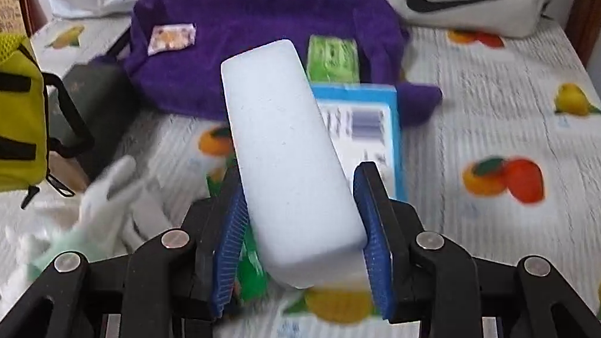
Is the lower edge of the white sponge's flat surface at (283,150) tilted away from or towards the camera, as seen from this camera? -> Towards
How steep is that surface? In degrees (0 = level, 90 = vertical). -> 16°
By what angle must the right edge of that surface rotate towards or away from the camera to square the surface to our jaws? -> Turn it 13° away from the camera
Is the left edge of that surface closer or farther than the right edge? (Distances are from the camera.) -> Farther
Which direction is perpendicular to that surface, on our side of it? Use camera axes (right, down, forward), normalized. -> (-0.22, -0.40, -0.89)
